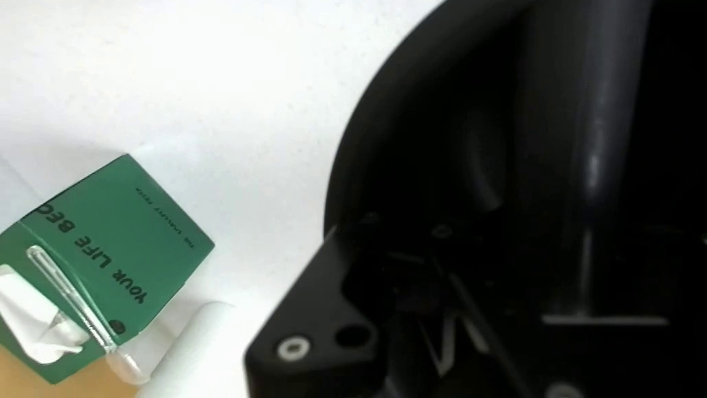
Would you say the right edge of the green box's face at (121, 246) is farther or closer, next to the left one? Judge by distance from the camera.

Farther

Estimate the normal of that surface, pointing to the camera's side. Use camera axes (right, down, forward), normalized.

[0.75, -0.46, -0.47]

